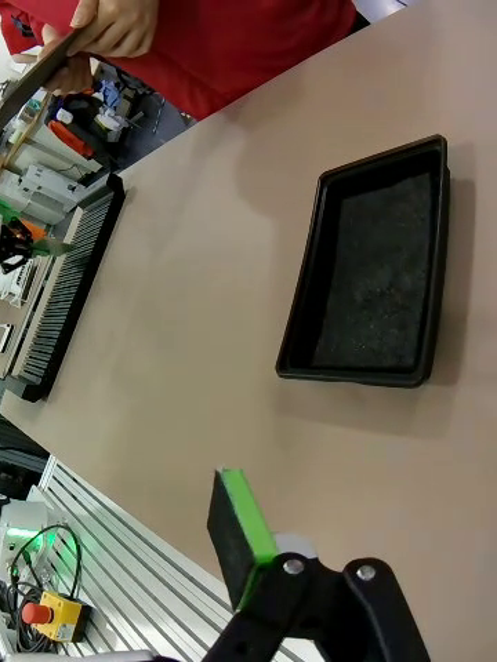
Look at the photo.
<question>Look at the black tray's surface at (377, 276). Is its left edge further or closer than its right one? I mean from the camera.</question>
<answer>Further</answer>
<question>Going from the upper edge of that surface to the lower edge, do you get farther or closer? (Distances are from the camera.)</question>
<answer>Closer</answer>
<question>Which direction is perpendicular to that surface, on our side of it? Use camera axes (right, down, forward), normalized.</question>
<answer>[-0.72, -0.38, -0.59]</answer>
